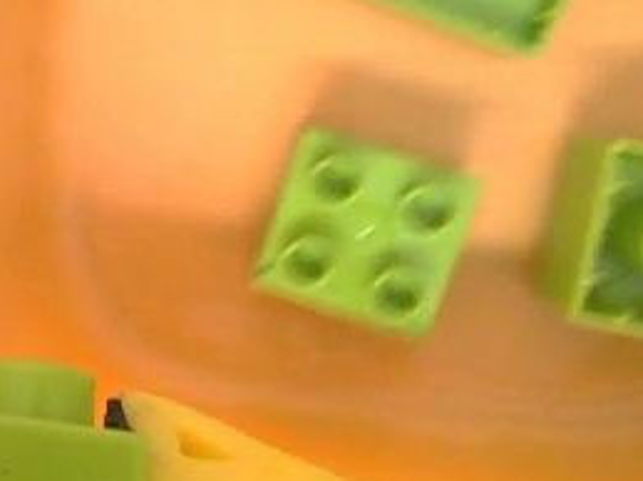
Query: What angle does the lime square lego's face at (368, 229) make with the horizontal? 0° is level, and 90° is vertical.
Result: 2°.
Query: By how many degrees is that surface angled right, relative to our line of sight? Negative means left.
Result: 3
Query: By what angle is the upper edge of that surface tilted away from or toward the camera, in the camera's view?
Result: Toward the camera by 7°.
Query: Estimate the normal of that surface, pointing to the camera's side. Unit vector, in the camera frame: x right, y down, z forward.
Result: x=0.02, y=0.13, z=-0.99
